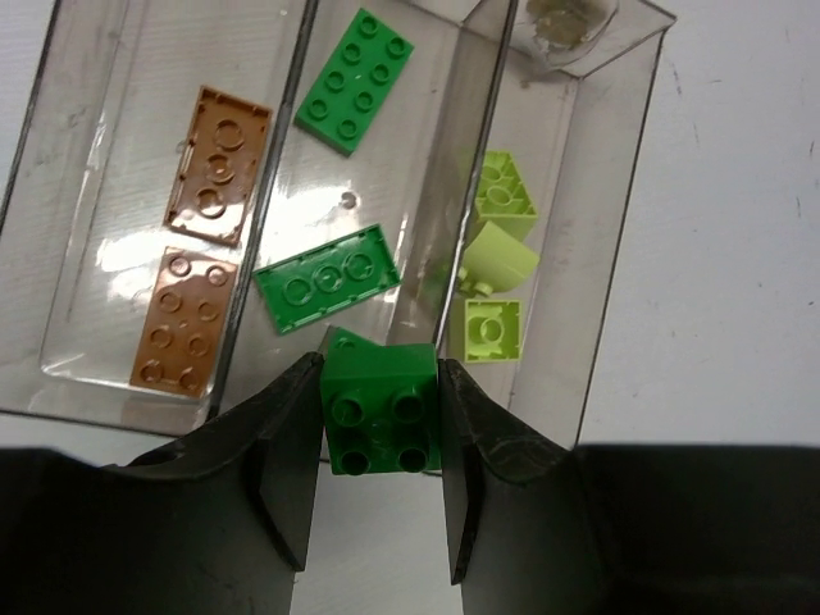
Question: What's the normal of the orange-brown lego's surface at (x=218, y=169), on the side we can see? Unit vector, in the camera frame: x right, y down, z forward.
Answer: x=0.31, y=0.04, z=-0.95

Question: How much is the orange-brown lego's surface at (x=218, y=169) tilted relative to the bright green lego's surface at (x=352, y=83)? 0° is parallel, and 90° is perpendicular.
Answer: 1°

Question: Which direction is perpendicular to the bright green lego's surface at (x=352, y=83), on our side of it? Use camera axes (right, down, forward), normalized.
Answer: x=0.32, y=0.04, z=-0.95

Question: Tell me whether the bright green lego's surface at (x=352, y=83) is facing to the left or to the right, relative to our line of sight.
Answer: right

